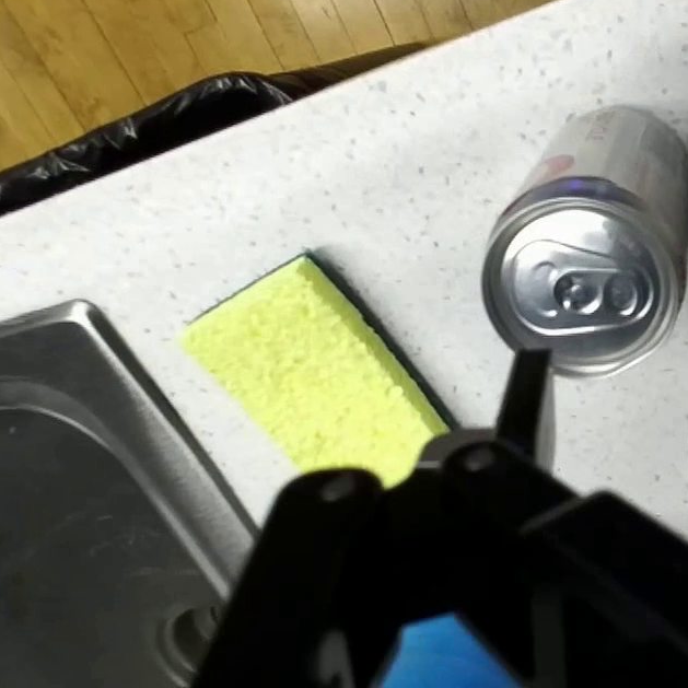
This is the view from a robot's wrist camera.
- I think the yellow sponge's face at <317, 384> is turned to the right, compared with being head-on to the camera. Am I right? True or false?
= false
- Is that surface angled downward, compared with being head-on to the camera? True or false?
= true
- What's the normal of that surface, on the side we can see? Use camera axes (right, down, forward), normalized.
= (-0.39, 0.47, -0.80)
